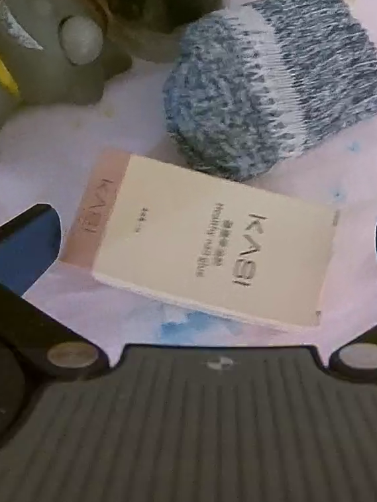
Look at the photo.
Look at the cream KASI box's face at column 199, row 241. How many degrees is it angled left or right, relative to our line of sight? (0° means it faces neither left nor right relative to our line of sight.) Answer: 4° right
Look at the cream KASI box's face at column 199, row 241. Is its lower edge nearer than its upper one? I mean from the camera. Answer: Yes
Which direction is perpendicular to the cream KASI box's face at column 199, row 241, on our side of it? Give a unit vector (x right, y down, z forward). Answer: [0.05, -0.19, -0.98]
